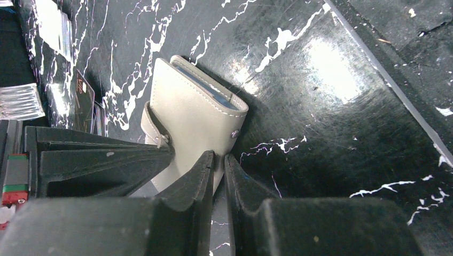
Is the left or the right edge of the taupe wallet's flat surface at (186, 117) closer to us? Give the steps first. Normal (right, down, forward): (-0.66, 0.25, -0.71)
Result: Right
